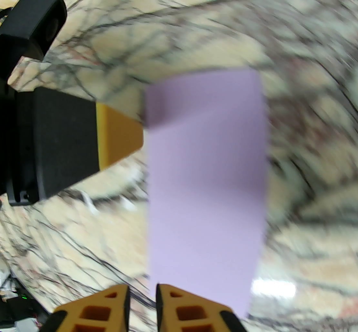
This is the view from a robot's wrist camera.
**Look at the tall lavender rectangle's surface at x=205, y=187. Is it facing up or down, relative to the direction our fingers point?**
up

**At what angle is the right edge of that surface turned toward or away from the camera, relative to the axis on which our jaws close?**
toward the camera by 36 deg

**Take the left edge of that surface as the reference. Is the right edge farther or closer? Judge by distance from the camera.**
closer

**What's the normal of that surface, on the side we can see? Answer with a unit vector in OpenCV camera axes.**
(-0.46, -0.01, -0.89)

